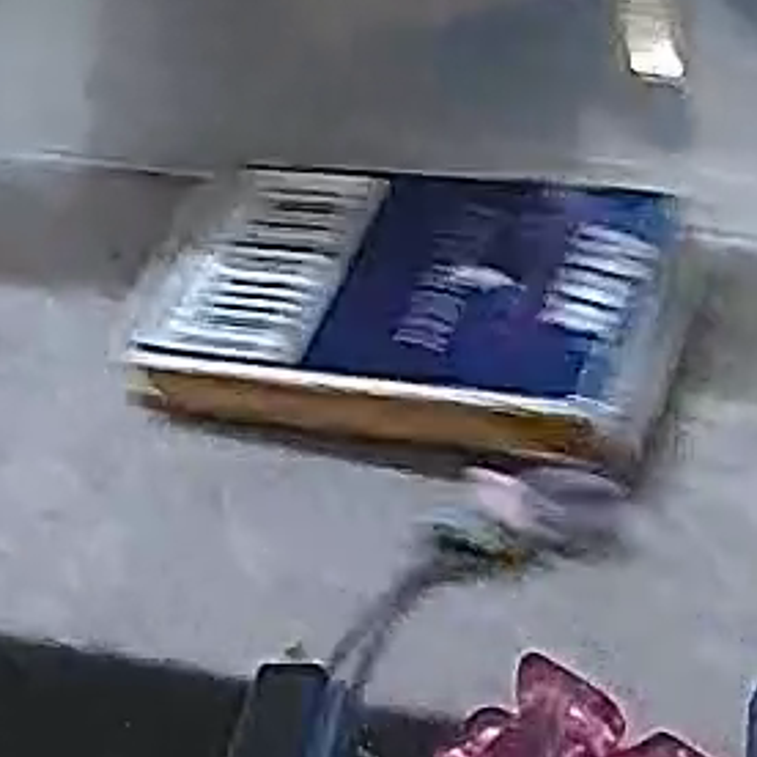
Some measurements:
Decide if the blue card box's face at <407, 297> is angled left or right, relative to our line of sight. left
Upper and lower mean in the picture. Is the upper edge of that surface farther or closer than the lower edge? farther
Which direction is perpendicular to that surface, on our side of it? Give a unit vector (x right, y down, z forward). (-0.37, -0.60, -0.71)
